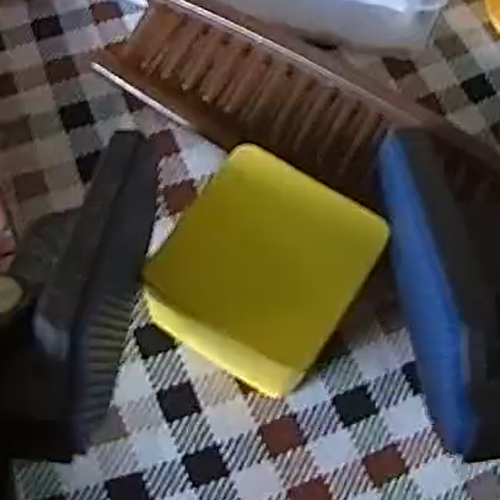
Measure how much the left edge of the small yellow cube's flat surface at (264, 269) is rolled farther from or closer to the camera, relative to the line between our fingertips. farther from the camera by 2°
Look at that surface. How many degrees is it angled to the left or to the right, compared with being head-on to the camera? to the left by 2°
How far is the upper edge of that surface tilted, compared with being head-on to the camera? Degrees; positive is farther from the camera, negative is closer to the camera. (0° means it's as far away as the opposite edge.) 6
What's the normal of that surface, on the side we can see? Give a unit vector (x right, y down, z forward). (-0.05, -0.14, -0.99)
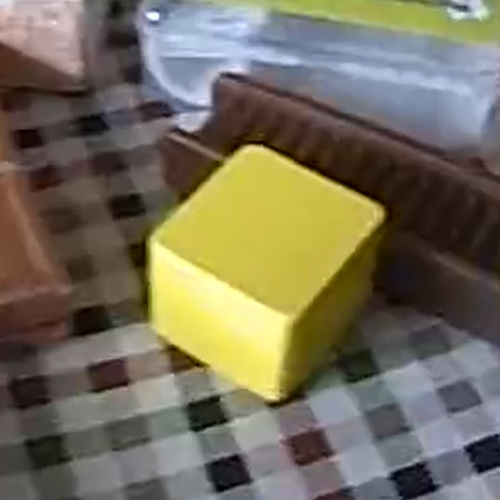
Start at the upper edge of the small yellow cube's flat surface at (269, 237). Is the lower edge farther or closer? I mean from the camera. closer
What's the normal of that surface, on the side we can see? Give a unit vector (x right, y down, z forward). (0.05, -0.64, -0.77)
